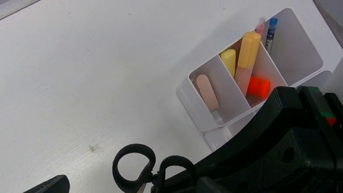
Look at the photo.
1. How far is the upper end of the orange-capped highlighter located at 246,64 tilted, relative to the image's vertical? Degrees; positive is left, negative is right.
-10
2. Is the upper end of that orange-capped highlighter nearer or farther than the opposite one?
Nearer
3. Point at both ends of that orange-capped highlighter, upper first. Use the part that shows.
251,32 and 240,95
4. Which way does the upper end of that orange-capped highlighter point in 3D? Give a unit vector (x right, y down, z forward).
(-0.05, -0.85, -0.52)
